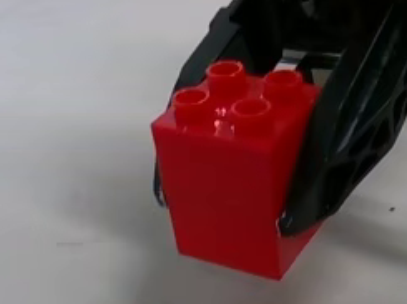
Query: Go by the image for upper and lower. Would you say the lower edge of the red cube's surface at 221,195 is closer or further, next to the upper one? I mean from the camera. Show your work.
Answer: Normal (right, down, forward): (-0.44, 0.43, -0.79)
Result: further
